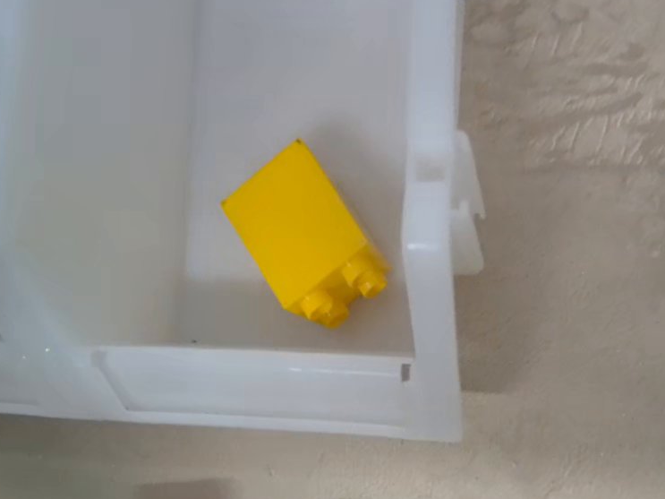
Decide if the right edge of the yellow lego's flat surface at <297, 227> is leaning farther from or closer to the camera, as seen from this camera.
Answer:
closer
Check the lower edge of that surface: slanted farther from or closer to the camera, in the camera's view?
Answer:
closer
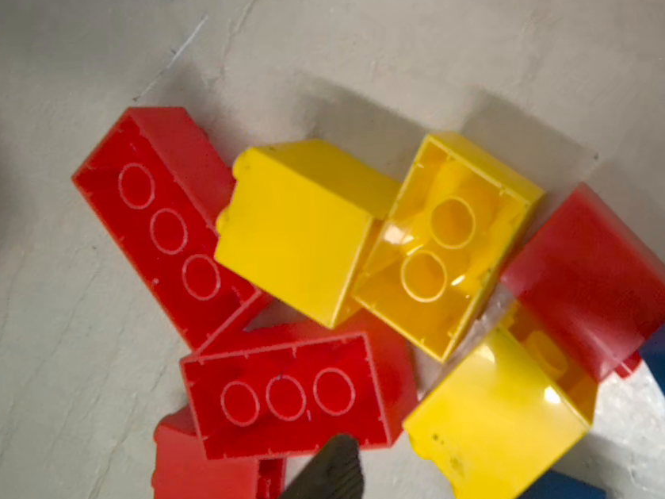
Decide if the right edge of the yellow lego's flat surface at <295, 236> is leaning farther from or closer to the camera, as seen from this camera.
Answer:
closer
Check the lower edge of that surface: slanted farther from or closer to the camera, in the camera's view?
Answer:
farther
